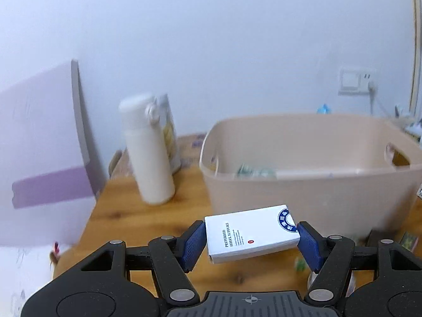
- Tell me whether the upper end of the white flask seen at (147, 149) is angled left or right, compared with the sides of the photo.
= left
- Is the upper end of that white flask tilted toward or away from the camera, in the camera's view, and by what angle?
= toward by 25°
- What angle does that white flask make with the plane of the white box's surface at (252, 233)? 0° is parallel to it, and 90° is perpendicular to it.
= 83°
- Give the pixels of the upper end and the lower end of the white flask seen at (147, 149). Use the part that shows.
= (135, 95) and (162, 203)
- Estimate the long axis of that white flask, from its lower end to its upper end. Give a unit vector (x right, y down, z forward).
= [-0.11, -0.87, -0.48]
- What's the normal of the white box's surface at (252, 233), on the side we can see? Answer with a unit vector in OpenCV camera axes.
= [-0.09, -0.80, -0.59]
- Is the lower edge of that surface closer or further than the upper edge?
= closer
